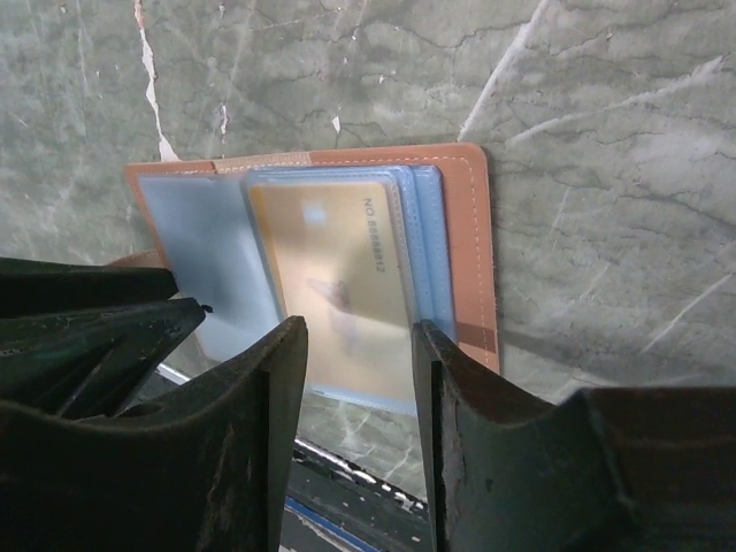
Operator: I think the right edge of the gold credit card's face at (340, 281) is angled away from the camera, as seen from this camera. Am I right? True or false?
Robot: false
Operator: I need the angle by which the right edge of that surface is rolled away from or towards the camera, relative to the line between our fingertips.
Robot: towards by 26°
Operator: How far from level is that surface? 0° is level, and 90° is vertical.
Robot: 1°
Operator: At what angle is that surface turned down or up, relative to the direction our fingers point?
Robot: up by 21°
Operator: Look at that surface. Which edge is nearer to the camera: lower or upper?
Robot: upper
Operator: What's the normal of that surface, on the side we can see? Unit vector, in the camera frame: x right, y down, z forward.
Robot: [-0.46, 0.45, -0.76]
